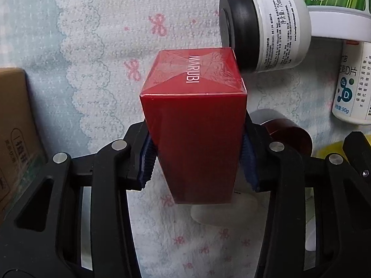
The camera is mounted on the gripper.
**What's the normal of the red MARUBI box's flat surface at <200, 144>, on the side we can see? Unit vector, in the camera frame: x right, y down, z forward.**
(-0.04, 0.74, -0.67)

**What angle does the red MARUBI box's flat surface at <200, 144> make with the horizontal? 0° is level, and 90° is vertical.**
22°

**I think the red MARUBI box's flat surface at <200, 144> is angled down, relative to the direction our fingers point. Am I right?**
yes

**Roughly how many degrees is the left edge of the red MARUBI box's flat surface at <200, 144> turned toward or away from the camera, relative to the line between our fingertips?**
0°

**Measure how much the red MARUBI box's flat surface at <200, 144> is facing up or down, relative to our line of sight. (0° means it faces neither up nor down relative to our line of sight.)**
50° down

